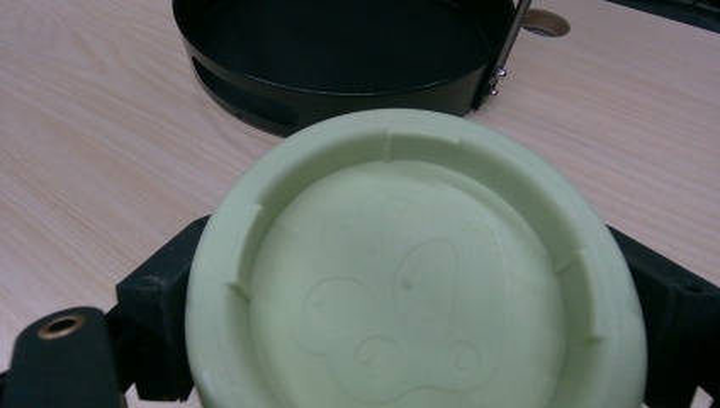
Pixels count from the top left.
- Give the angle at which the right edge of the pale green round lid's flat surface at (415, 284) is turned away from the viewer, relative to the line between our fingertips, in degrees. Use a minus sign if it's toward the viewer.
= 0
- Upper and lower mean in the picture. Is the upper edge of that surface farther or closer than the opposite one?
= farther
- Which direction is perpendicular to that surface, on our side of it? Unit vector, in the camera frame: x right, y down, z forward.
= [0.01, -0.40, -0.92]
